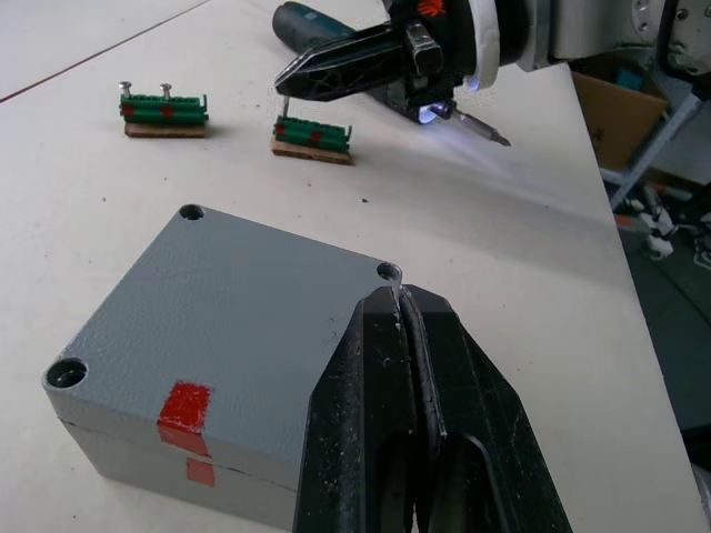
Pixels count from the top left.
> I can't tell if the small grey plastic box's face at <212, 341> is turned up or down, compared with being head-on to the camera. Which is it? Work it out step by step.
Normal (right, down, forward): (0.20, -0.69, -0.70)
Result: Up.
